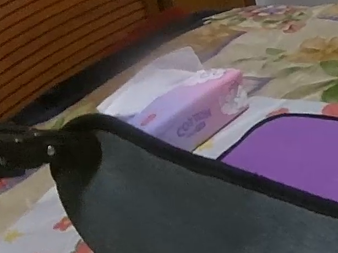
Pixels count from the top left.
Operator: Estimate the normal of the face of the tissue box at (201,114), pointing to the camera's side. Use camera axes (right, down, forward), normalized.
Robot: [0.59, 0.13, -0.80]
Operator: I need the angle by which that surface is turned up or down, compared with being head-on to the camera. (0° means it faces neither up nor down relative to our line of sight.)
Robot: down by 9 degrees
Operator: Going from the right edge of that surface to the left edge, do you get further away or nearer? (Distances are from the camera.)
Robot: nearer
